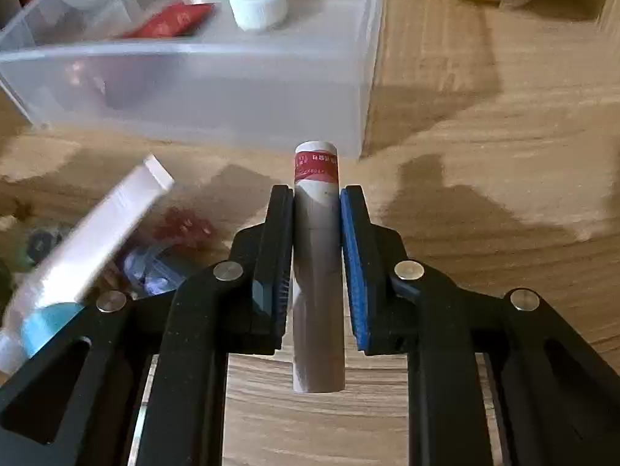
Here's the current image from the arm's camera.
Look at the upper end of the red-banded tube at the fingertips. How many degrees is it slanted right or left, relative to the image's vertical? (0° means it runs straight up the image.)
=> 1 deg left
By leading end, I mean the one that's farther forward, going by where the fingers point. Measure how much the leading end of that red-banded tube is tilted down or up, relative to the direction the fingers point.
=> 46 deg up
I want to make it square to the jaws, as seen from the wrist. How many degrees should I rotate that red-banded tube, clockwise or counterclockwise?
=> turn it 1 deg clockwise
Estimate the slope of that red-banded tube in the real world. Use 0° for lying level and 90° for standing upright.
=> 14 deg
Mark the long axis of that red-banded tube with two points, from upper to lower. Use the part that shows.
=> (x=315, y=141) and (x=320, y=392)
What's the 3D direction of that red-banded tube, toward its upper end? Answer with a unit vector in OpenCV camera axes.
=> [-0.01, -0.99, 0.17]
